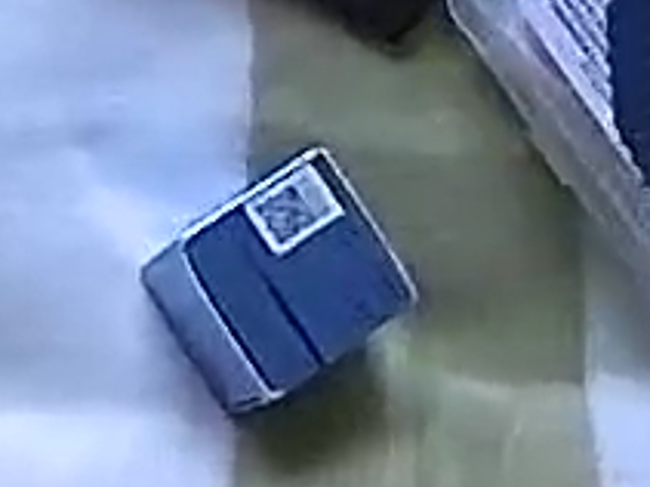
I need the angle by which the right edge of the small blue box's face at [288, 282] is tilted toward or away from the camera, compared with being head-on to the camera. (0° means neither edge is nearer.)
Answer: Away from the camera by 12 degrees.
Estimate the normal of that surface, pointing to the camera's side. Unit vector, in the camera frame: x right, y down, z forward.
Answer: (0.22, -0.16, -0.96)
